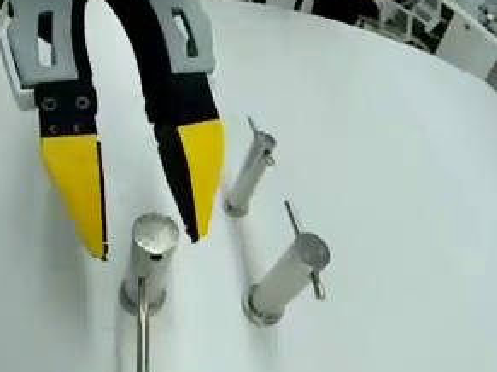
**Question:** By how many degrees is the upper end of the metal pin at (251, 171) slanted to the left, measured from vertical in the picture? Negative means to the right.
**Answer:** -24

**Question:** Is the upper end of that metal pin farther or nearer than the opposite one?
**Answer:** Nearer.

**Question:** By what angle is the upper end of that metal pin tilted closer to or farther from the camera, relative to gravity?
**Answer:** Farther by 1 degree.

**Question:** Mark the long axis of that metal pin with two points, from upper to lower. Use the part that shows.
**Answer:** (270, 127) and (230, 215)

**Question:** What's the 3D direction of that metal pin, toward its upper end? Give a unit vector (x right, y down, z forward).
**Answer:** (0.32, -0.67, -0.67)

